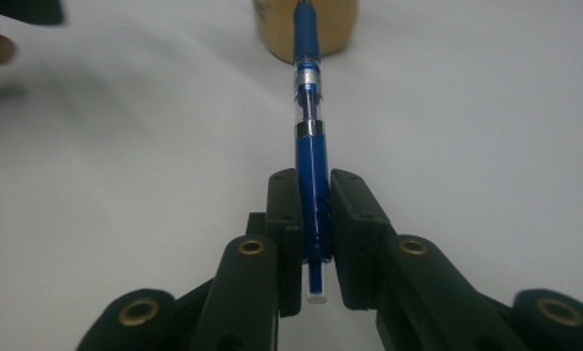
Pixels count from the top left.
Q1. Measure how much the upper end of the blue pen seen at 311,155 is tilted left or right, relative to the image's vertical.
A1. Left by 3 deg

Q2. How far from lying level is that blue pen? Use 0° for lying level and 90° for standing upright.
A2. 18 deg

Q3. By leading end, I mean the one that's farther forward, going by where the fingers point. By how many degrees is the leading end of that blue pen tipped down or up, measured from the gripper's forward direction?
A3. Up by 51 deg

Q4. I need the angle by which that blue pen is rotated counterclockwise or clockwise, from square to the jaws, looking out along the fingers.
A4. Counterclockwise by 1 deg

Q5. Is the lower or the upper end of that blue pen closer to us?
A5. The lower end

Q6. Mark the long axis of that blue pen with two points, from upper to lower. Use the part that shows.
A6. 303,1 and 319,302

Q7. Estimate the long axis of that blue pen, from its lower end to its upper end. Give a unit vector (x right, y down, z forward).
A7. (-0.02, -0.93, 0.36)

